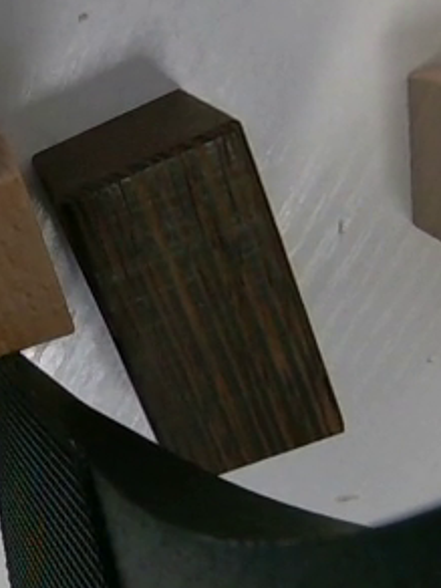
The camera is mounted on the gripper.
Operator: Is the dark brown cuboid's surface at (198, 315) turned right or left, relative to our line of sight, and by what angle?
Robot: 22 deg right.
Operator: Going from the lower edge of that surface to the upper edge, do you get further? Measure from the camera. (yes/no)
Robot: No.
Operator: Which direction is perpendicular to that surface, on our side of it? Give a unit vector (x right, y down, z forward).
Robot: (0.37, 0.36, -0.86)
